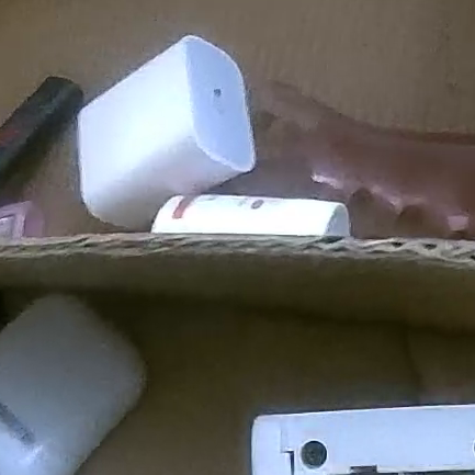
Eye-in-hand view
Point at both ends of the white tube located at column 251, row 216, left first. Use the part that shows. column 152, row 216 and column 351, row 220
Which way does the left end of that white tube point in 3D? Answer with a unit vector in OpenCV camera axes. x=-0.92, y=-0.04, z=0.39
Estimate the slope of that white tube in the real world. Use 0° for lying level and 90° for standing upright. 1°.
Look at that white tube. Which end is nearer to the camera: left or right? Right.
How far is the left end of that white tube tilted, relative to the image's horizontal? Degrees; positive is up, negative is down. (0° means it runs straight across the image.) 1
